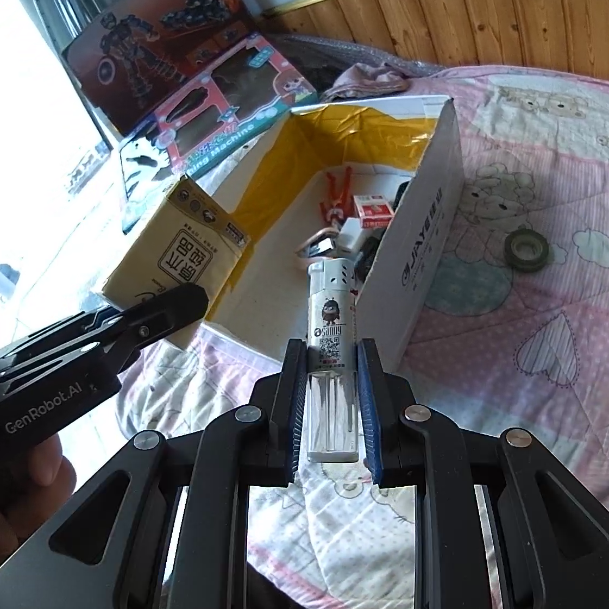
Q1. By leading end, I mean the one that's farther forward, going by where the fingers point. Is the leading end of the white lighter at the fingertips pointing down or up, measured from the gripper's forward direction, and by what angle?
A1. Up by 44°

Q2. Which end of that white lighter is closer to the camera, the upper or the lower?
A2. Lower

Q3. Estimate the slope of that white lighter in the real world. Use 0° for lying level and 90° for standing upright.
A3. 6°

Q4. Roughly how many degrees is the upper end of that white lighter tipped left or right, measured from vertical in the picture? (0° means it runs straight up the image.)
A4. Right by 1°

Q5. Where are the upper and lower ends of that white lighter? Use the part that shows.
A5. <334, 258> and <331, 462>

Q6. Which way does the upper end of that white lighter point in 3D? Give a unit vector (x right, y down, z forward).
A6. (0.05, -0.91, 0.41)

